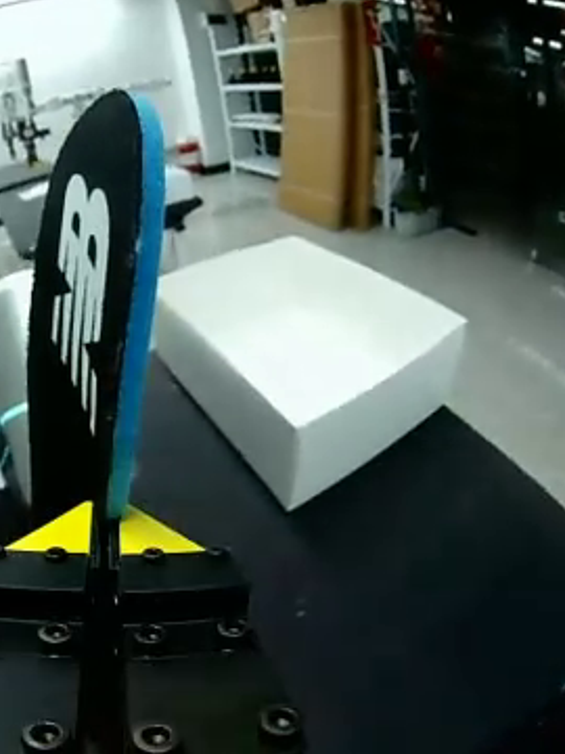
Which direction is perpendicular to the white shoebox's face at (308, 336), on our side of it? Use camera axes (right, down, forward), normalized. (0.02, -0.78, -0.63)
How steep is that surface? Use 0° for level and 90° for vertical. 1°
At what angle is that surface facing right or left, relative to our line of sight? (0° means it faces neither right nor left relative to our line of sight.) 4° right
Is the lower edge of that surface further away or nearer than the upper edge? nearer
